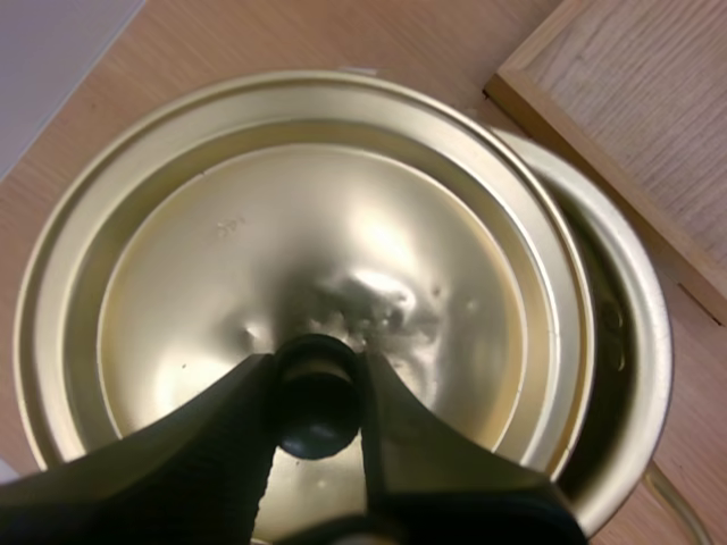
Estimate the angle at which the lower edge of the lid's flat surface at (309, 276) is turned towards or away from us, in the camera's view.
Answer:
Away by 8°
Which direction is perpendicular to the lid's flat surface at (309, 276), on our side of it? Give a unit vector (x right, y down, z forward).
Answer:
(0.01, 0.14, -0.99)
